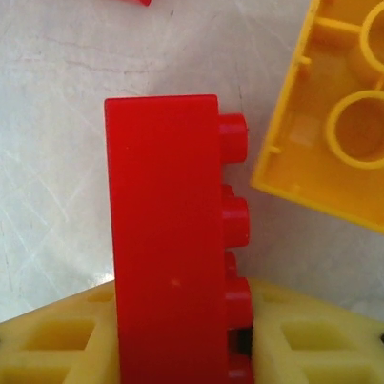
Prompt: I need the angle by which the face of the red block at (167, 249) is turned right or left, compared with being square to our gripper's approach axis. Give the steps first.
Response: Normal (right, down, forward): (0.03, 0.17, -0.98)
Fingers: (-0.02, -0.52, 0.85)
Result: Right by 1°.

